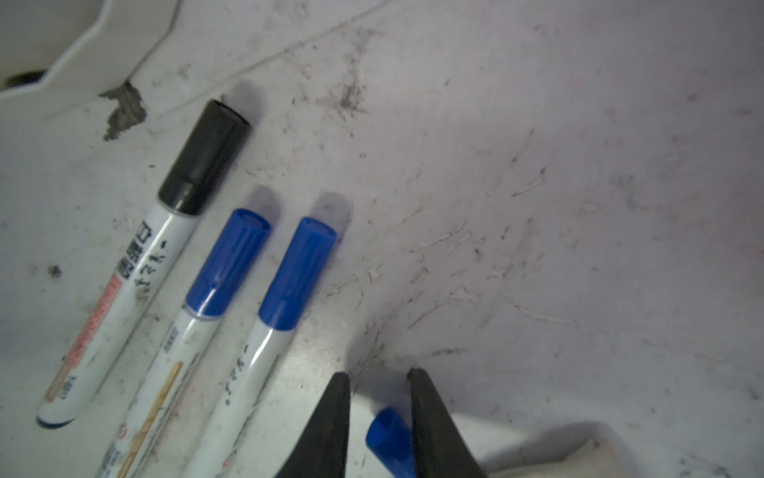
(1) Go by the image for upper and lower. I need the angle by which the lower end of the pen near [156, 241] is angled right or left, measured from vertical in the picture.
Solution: 29° left
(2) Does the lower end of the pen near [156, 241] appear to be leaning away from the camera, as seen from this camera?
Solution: yes
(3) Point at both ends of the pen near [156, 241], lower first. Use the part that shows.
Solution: [53, 428] and [230, 108]
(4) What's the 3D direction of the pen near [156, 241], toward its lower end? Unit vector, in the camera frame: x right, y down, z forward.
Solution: [-0.61, 0.77, 0.18]
